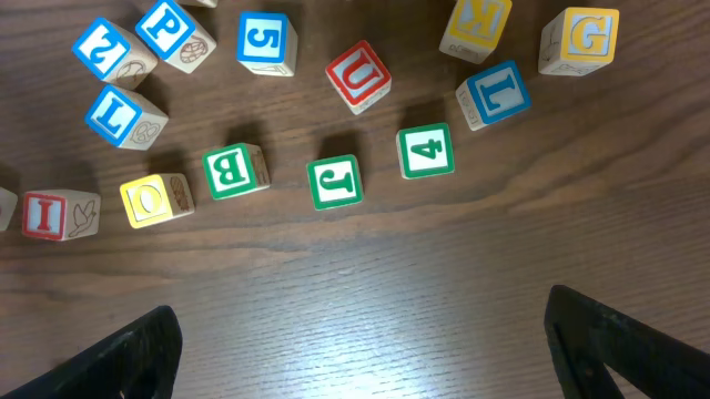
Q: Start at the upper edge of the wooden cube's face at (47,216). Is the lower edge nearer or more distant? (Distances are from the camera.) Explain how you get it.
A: Normal (right, down, forward): x=-0.06, y=0.07, z=-1.00
Result: More distant
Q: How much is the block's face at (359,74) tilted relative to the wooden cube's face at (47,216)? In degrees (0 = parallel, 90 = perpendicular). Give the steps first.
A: Normal (right, down, forward): x=-0.06, y=0.07, z=-1.00
Other normal: x=-0.06, y=0.07, z=-1.00
Result: 0 degrees
